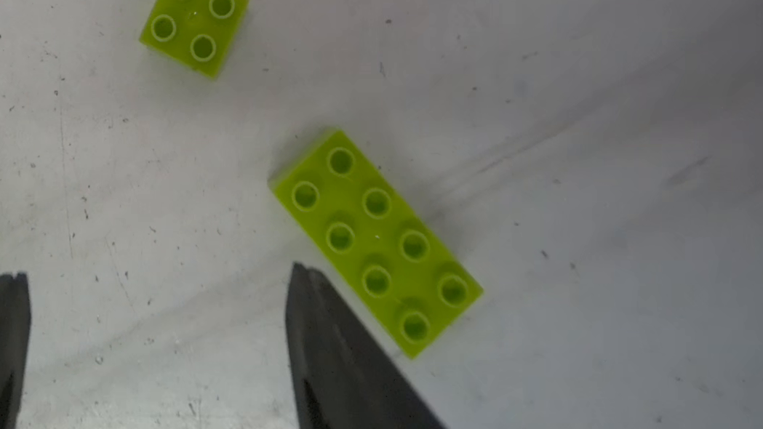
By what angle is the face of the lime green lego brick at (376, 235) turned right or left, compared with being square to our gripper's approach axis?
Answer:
left by 11 degrees
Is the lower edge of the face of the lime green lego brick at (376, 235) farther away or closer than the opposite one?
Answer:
farther away
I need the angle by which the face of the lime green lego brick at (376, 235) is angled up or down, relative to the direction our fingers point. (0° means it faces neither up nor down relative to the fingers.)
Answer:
up by 36 degrees
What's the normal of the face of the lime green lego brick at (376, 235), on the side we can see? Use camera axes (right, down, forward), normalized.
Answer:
(0.25, 0.16, -0.95)
